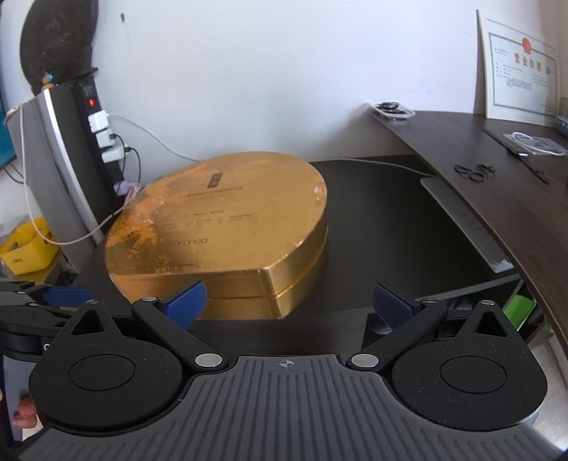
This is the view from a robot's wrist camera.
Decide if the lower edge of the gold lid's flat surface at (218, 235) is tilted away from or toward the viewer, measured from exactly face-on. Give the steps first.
Normal (right, down, forward): x=-0.14, y=-0.75, z=-0.64
Result: Toward the viewer.
